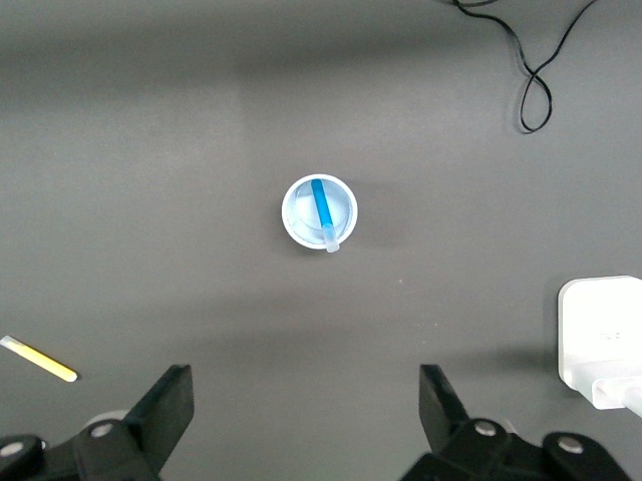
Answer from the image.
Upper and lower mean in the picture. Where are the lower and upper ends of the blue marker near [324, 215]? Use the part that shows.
[334, 251] and [315, 179]

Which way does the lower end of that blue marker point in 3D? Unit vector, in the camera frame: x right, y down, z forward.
[0.17, 0.73, -0.66]

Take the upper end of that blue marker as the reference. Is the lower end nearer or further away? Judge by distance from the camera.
Nearer.

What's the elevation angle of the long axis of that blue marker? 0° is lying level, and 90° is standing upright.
49 degrees.

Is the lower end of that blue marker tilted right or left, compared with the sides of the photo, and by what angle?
14 degrees right.

